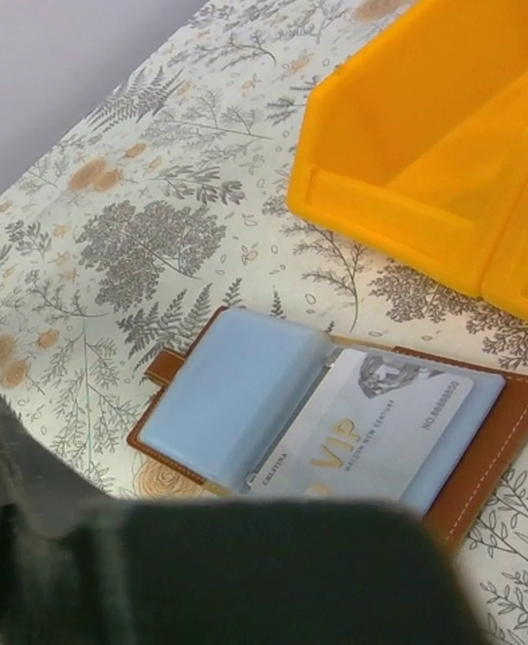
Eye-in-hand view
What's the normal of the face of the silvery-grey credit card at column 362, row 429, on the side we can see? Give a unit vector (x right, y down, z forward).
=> [-0.36, -0.59, -0.72]
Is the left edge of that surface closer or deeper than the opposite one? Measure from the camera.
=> Deeper
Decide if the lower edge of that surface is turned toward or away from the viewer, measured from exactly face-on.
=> Toward
